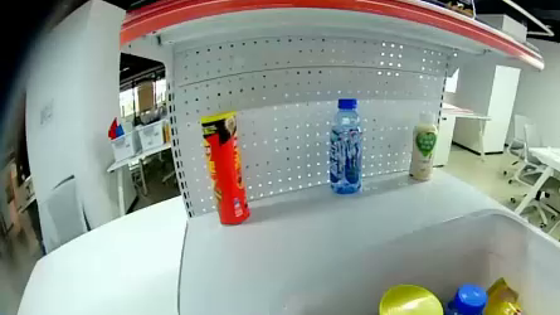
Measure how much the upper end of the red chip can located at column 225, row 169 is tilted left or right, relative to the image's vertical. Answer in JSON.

{"direction": "left", "degrees": 9}

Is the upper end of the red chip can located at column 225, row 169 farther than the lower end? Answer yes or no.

No.

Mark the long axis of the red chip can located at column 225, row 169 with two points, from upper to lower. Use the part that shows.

column 218, row 113 and column 236, row 224

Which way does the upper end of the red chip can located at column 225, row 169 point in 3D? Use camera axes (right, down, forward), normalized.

[-0.10, -0.95, -0.29]

